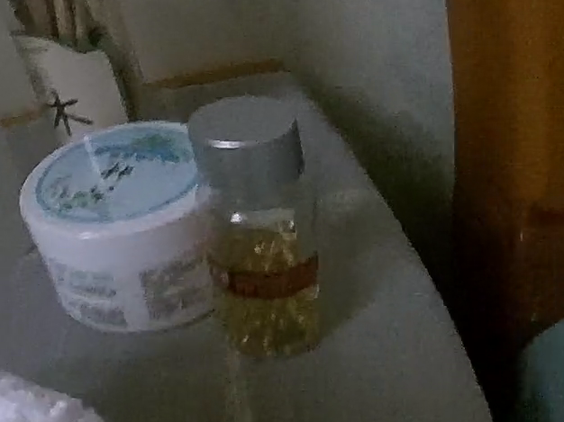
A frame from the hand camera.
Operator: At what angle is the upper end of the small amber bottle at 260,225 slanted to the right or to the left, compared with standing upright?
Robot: Right by 3 deg.
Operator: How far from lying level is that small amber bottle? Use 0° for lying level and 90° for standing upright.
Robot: 82 deg.
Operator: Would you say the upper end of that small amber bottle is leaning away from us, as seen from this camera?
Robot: No.
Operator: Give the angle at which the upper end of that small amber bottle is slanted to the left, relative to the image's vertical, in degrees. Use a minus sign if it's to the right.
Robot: 5
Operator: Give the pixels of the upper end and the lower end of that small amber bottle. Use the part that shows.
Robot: 243,96 and 267,355
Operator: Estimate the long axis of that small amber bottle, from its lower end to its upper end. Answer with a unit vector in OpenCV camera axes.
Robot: x=-0.04, y=-0.90, z=-0.43
